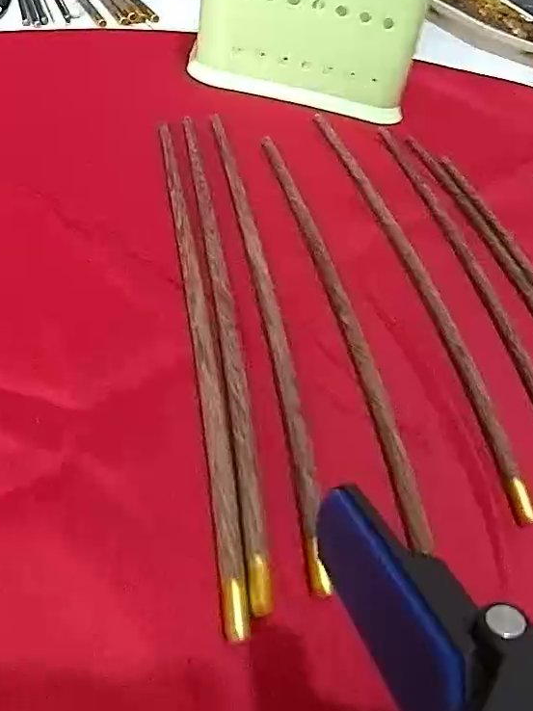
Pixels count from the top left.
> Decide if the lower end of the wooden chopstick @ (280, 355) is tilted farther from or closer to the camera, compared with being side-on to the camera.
Closer to the camera
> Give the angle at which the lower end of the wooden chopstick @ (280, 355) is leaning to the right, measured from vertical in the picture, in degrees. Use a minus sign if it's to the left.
13
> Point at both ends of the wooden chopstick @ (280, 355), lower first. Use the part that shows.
(322, 597) and (215, 116)
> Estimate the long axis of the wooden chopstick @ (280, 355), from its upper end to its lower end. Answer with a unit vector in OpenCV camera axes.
(0.17, 0.79, -0.59)
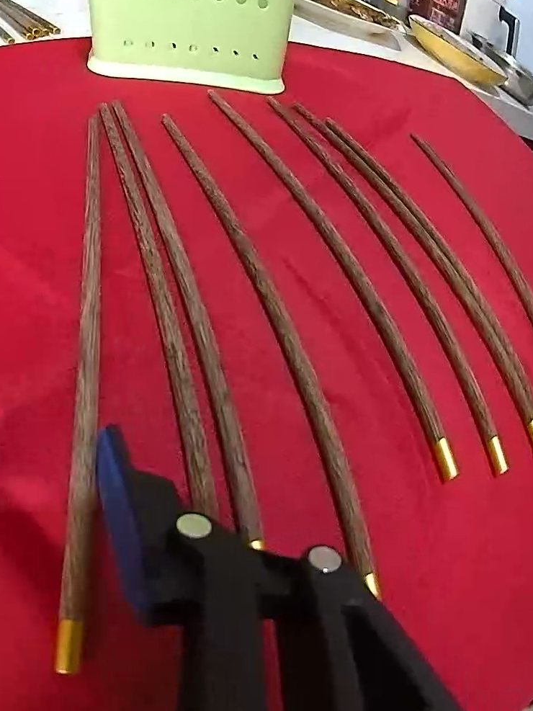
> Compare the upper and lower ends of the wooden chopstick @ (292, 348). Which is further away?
The upper end
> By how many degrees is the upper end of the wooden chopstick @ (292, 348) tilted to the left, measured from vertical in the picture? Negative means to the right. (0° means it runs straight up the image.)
23
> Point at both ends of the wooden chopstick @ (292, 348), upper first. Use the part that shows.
(163, 116) and (368, 599)
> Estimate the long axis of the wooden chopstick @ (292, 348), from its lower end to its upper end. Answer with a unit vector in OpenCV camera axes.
(-0.36, -0.85, 0.39)
